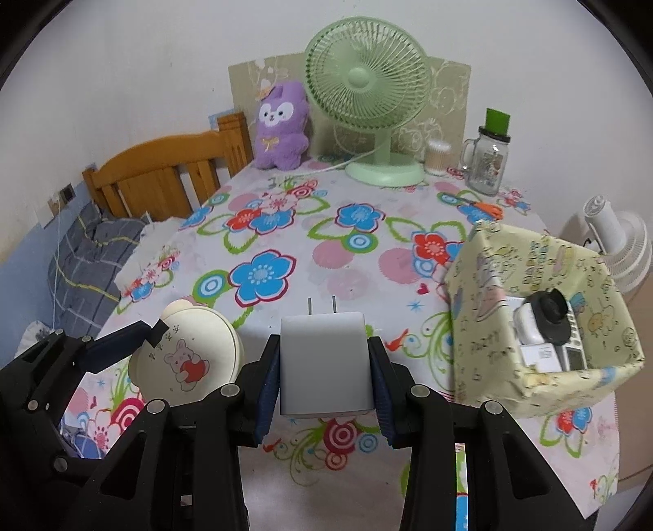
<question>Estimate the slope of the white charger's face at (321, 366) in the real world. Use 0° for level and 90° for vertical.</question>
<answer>9°</answer>
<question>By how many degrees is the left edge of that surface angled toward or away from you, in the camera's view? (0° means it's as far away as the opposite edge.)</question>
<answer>4° away from me</answer>
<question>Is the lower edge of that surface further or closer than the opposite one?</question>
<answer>closer</answer>
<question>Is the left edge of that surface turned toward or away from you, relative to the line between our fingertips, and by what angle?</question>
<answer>4° away from me</answer>
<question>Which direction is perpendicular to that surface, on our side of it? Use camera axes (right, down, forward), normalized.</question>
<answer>x=-0.06, y=-0.60, z=-0.79</answer>
